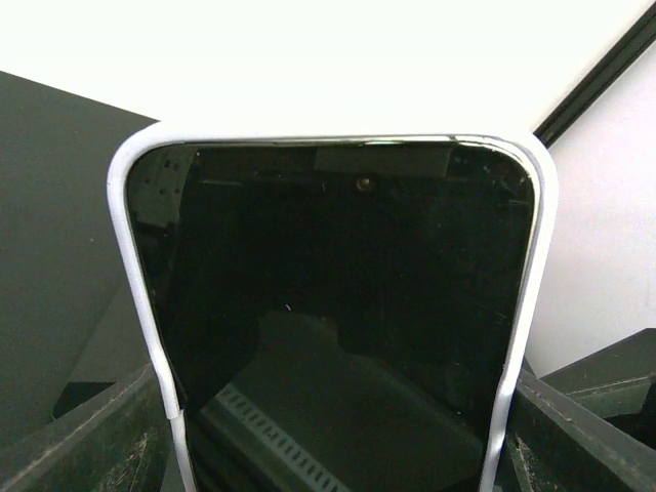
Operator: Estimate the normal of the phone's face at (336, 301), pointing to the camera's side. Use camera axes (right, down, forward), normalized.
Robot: [-0.11, 0.38, -0.92]
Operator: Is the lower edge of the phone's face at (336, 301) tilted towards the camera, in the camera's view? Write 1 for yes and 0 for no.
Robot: 0
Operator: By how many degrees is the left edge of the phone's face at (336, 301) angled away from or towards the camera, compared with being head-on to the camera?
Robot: 6° away from the camera.
